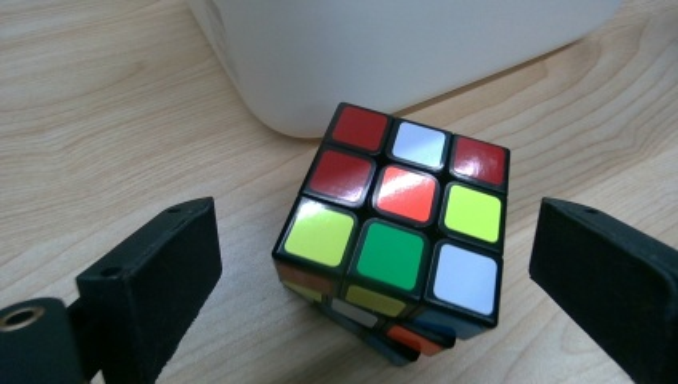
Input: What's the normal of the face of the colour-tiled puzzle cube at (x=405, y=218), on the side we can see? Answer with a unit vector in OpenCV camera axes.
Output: x=0.07, y=-0.51, z=-0.86
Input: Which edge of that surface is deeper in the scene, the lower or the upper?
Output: The upper edge
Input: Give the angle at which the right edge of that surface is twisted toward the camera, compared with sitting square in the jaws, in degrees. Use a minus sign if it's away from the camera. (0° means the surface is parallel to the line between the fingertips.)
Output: -4
